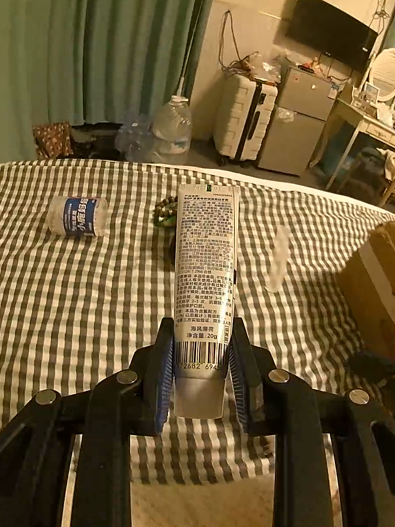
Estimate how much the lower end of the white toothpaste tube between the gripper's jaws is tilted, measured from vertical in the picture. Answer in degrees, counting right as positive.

-4

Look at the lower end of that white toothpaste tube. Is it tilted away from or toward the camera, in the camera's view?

Toward

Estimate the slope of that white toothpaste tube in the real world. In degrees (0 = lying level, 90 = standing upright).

22°

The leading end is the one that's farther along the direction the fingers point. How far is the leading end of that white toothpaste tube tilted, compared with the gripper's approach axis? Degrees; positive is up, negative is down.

58

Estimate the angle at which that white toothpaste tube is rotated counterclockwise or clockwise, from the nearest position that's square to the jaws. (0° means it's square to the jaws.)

4° clockwise

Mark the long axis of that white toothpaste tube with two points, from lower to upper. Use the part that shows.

(196, 418) and (212, 184)

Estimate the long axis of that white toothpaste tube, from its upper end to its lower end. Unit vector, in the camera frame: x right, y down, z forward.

(-0.07, 0.96, -0.27)

